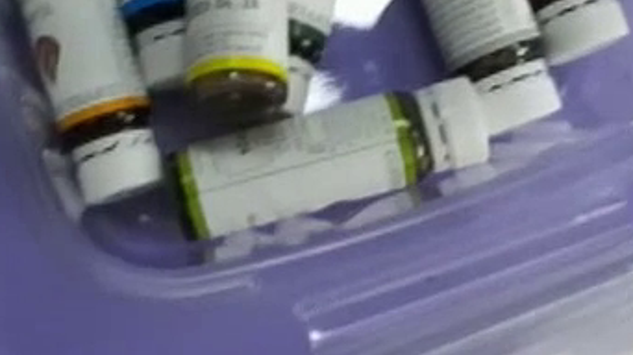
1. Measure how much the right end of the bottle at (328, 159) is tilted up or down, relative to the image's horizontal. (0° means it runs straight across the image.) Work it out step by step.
Ends: right (486, 116); left (176, 201)
Result: 15 degrees up
